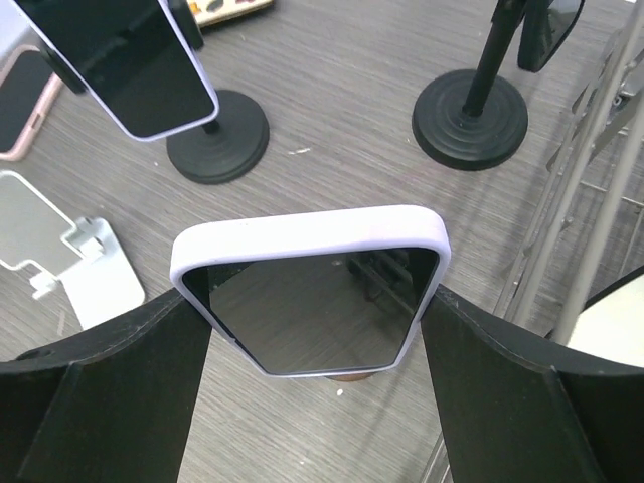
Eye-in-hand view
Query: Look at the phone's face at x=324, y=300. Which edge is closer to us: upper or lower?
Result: Upper
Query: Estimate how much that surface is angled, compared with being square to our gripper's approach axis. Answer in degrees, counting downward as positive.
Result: 9
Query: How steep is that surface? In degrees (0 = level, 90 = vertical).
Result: 78°
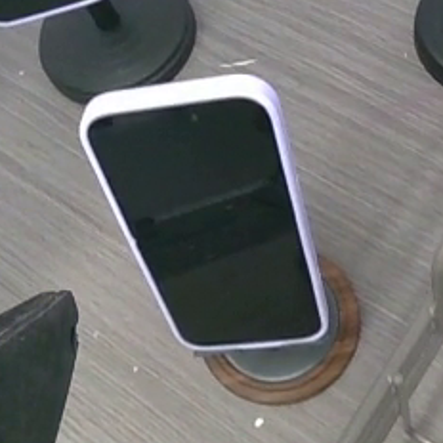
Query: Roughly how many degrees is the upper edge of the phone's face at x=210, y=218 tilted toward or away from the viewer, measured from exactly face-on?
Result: 45° toward
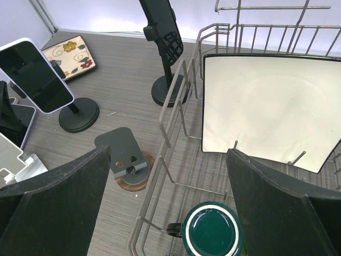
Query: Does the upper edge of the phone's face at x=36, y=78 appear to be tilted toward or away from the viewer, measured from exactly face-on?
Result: Toward
